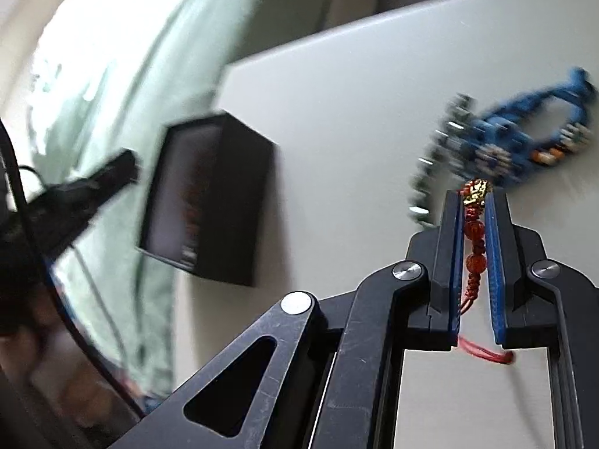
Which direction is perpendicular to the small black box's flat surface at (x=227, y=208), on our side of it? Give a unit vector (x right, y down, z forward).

(0.75, 0.02, -0.67)

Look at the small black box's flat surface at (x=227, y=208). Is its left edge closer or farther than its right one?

Closer.

